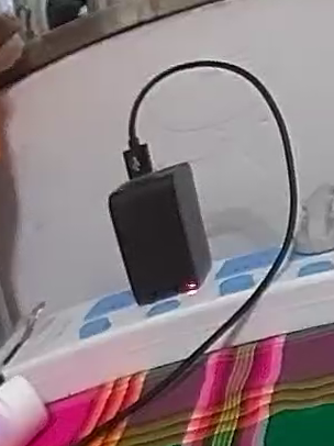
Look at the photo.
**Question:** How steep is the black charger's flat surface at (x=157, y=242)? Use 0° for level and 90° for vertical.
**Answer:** 90 degrees

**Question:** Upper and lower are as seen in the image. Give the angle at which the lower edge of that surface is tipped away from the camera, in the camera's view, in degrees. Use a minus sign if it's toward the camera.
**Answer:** 16

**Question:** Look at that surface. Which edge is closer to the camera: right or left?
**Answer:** the right edge

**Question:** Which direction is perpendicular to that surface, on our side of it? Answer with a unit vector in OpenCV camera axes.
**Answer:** [-0.18, 0.25, -0.95]

